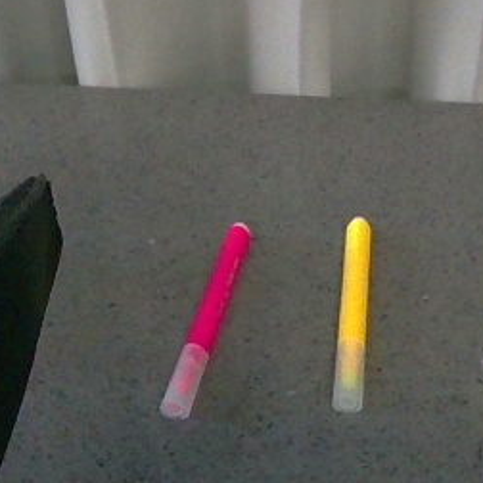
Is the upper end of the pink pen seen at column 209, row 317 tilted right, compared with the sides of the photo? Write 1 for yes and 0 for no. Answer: 1
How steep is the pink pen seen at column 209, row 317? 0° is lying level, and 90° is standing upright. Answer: 1°
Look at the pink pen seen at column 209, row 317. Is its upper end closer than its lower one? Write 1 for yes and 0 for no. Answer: 0
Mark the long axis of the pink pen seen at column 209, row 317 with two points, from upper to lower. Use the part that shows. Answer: column 243, row 224 and column 172, row 418
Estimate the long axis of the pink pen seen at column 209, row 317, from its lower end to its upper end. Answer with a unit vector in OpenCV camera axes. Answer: [0.25, -0.69, 0.69]
